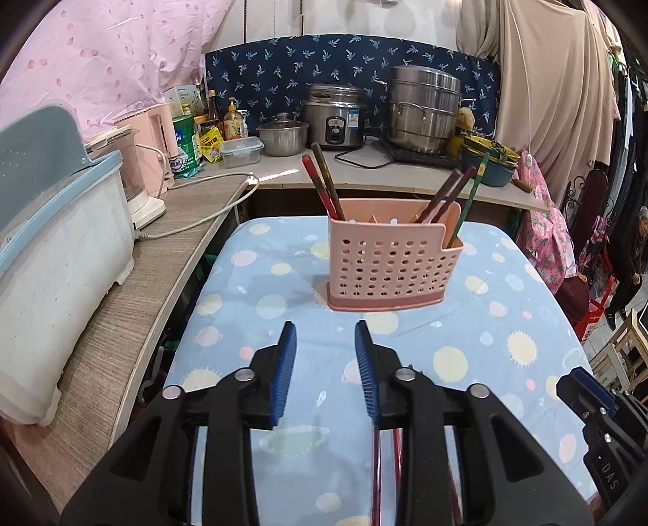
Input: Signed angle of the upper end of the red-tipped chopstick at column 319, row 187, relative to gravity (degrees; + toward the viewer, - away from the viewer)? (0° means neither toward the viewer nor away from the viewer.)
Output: 14
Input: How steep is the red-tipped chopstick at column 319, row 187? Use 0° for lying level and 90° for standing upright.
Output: 66 degrees.
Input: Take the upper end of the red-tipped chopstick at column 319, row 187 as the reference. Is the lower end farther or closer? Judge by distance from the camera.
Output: Farther.
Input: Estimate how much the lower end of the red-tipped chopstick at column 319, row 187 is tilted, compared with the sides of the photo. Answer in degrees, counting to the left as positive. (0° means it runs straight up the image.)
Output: -26
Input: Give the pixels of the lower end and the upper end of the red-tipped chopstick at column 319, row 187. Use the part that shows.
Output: column 335, row 220 and column 303, row 154
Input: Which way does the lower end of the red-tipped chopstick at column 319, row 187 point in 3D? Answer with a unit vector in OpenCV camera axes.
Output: [0.35, 0.54, 0.77]
